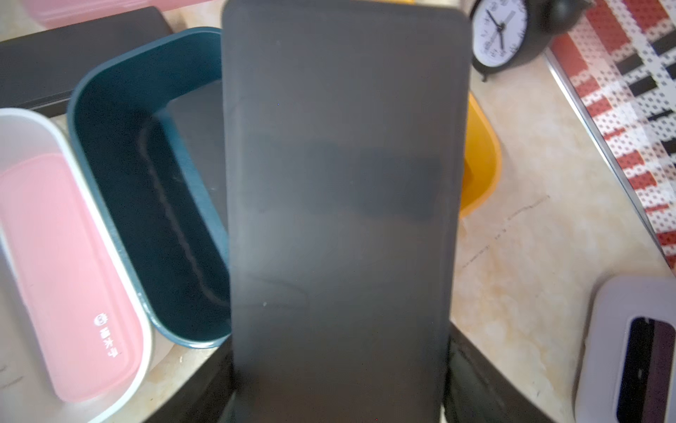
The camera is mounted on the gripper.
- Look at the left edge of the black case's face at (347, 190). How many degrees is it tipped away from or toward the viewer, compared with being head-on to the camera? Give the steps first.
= Normal (right, down, forward): (0.06, 0.13, -0.99)
Result: 6° toward the viewer
